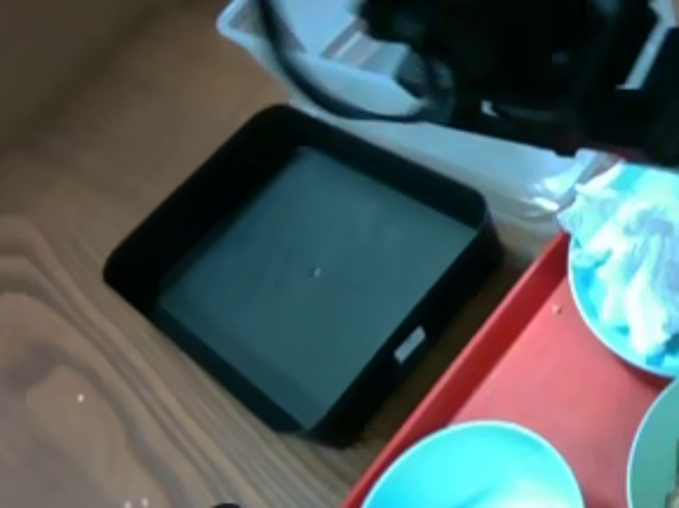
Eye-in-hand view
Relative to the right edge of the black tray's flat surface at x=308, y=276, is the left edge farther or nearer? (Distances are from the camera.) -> farther
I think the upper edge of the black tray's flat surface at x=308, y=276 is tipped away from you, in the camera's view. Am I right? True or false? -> true
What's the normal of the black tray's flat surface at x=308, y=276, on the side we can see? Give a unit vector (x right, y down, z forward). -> x=-0.52, y=-0.56, z=-0.65
